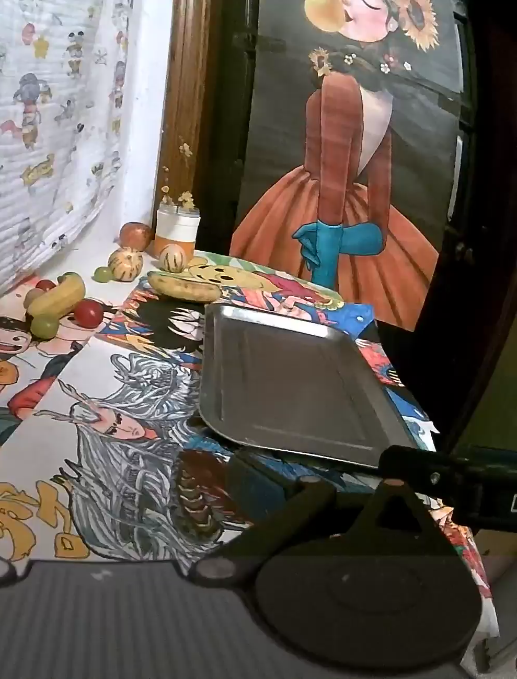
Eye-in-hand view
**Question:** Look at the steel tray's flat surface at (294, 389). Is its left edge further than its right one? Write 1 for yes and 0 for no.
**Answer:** 0

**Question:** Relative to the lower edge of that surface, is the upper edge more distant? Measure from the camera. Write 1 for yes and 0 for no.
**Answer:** 1

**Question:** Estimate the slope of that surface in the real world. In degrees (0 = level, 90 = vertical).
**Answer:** 1°

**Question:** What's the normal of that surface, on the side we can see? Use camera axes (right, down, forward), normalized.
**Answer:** (0.26, -0.90, -0.36)

